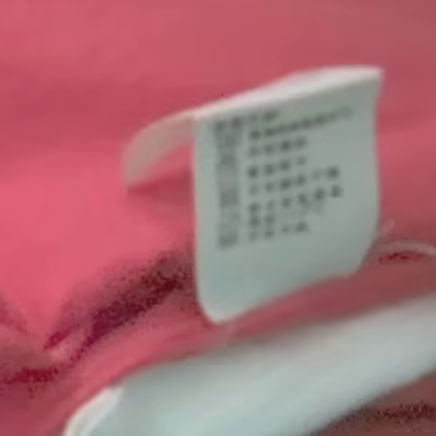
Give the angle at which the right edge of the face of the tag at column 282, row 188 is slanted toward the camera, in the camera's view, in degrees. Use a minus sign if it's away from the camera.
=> -35
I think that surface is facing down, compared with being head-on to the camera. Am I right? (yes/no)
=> Yes
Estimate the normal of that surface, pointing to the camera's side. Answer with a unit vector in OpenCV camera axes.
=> x=0.51, y=0.29, z=-0.81
